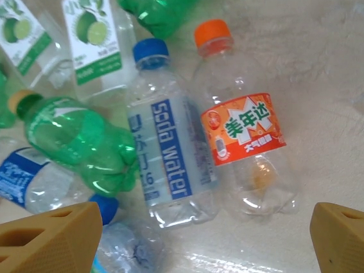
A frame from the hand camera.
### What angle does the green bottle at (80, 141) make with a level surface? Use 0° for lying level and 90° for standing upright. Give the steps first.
Ends: right (136, 183); left (15, 93)
Axis, left to right (right, down, forward): x=0.81, y=0.54, z=-0.24
Up: x=-0.37, y=-0.03, z=-0.93
Result: 6°

